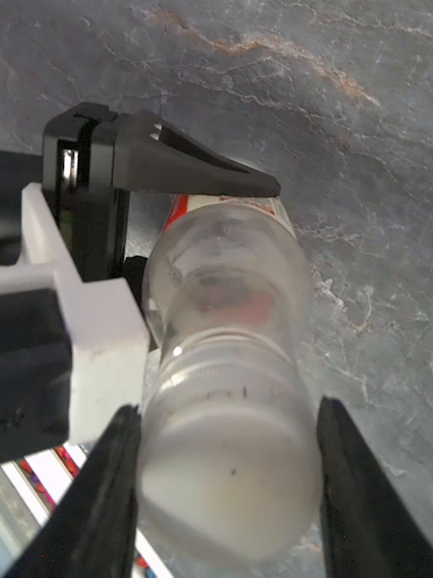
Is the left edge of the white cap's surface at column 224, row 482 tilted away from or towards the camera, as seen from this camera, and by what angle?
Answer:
1° away
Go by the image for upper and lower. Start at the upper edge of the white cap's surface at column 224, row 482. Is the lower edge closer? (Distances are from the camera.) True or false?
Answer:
false
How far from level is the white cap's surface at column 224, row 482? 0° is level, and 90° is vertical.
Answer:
14°
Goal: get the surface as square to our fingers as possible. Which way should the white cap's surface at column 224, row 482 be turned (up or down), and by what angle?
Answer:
turn it 23° down
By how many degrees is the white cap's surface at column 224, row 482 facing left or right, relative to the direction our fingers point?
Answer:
0°
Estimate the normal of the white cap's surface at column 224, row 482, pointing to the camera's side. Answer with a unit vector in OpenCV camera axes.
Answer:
[-0.03, 0.26, -0.96]
